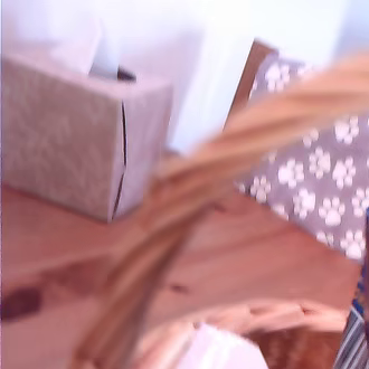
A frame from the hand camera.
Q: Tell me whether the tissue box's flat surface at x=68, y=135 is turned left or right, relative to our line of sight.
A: Left.
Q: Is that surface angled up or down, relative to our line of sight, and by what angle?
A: 19 degrees down.
